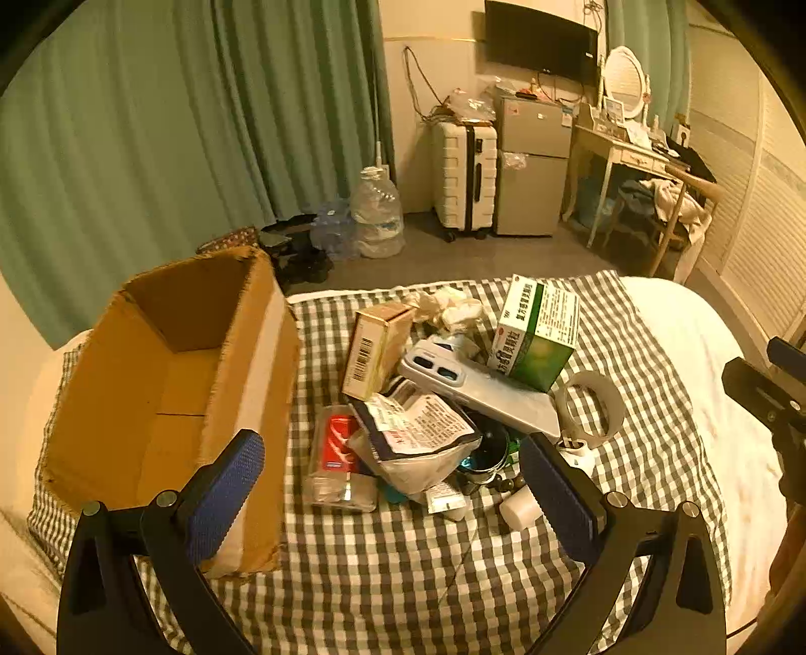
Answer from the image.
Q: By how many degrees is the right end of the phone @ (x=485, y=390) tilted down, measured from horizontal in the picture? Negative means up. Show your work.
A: Ends: right (x=564, y=428); left (x=405, y=351)
Result: 26
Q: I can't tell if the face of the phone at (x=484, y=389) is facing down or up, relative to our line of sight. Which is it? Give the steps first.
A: Normal (right, down, forward): x=0.32, y=-0.83, z=-0.45
Result: up
